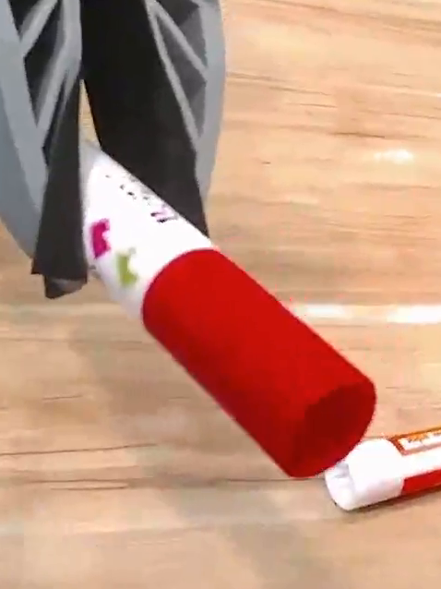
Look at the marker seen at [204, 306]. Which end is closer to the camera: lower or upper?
Lower
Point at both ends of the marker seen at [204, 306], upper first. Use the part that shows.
[63, 163] and [350, 452]
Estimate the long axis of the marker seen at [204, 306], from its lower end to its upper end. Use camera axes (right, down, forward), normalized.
x=-0.56, y=-0.54, z=0.63
